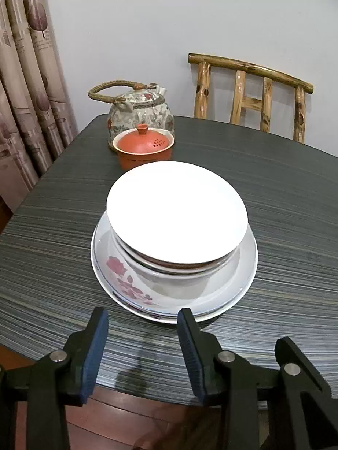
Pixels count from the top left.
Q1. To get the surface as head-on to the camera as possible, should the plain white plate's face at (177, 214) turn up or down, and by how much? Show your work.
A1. Normal (right, down, forward): (0.11, -0.63, -0.77)
Result: Turn it down by 42°

